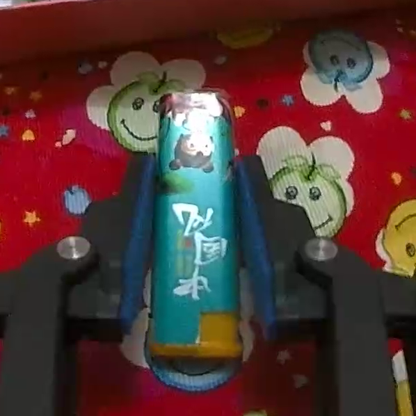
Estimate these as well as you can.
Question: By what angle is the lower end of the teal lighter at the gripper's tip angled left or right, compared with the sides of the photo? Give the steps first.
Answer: Ends: lower (195, 358); upper (195, 92)
Result: 0°

